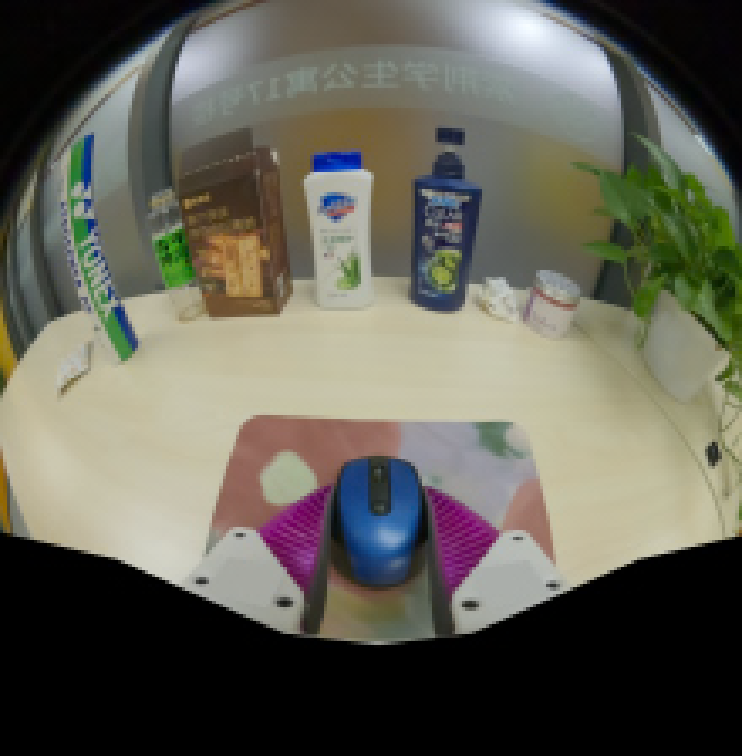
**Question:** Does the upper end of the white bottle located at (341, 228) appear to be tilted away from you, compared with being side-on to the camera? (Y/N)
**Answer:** N

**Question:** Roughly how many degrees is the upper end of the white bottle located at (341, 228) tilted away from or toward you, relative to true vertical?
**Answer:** Away from me by 1°

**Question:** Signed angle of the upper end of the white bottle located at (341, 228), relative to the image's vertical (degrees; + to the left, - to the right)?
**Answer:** 4

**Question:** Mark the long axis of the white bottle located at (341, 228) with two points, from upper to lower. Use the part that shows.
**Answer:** (336, 152) and (347, 307)

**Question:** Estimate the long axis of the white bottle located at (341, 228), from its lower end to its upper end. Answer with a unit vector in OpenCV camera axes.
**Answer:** (-0.03, -0.72, -0.69)

